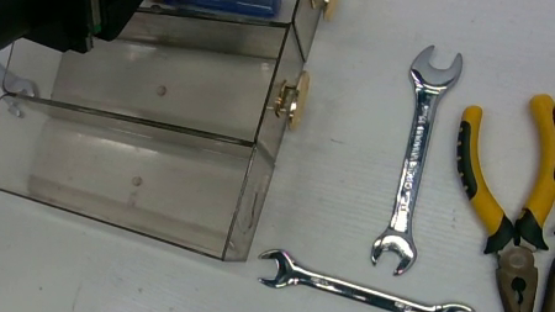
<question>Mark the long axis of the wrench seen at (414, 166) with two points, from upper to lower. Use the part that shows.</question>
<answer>(440, 46) and (390, 274)</answer>
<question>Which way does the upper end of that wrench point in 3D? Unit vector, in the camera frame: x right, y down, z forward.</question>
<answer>(0.18, -0.96, 0.20)</answer>
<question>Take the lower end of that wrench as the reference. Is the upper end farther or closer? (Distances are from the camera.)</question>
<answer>farther</answer>
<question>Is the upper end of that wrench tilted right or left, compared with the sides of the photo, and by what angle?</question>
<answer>13 deg right</answer>
